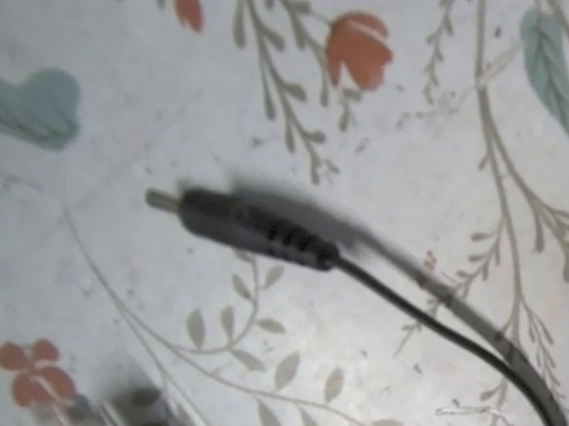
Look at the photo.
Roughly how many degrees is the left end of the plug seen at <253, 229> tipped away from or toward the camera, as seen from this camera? 43° away from the camera
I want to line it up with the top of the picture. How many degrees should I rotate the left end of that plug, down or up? turn it 18° down
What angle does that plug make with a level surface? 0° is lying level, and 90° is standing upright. 2°
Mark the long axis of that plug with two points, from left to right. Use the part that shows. <146, 194> and <339, 258>
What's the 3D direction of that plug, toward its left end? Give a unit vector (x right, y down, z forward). (-0.74, -0.19, 0.64)
